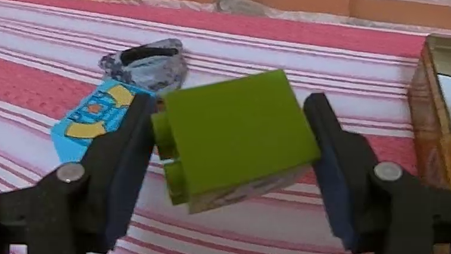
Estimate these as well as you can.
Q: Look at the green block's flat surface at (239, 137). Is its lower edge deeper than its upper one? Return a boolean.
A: false
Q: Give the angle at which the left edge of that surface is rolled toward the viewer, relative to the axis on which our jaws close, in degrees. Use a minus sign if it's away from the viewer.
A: 3
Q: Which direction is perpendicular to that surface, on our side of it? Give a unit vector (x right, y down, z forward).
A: x=0.05, y=-0.40, z=-0.91
